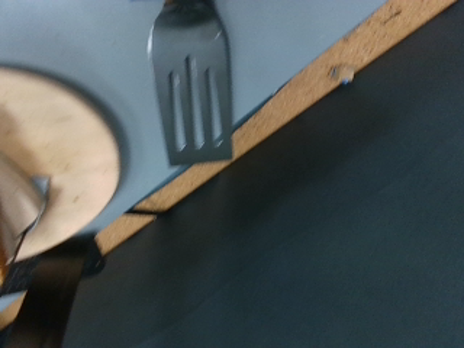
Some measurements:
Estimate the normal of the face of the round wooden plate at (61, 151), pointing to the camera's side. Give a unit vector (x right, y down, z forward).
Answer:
x=0.12, y=0.51, z=-0.85
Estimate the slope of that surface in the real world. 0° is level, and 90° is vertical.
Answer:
2°
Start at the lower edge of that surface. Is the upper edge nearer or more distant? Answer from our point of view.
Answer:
Nearer
